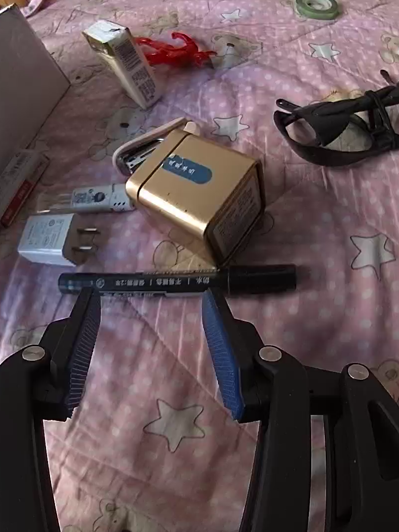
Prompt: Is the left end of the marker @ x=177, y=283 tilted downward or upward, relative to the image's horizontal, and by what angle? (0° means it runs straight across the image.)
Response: down by 1 degree

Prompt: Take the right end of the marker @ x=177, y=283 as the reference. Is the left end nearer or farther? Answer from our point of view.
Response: farther

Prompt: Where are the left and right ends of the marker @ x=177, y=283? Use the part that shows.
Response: x=58, y=281 and x=296, y=277

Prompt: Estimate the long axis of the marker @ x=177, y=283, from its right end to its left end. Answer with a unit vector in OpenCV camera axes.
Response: [-0.98, 0.04, 0.21]

